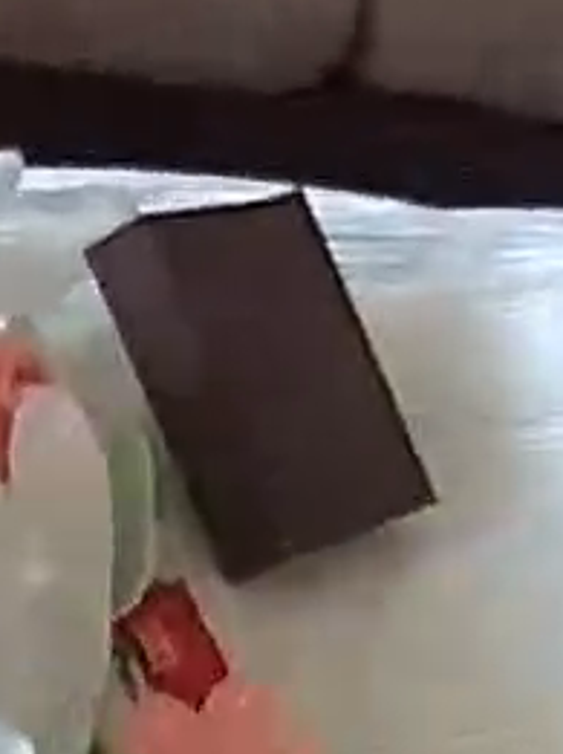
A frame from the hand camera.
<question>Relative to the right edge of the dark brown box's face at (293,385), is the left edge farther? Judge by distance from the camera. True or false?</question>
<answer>False.</answer>
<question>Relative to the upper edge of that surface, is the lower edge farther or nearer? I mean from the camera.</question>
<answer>Nearer.</answer>
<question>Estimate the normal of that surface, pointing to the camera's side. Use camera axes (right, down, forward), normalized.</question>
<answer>x=0.65, y=-0.35, z=-0.67</answer>
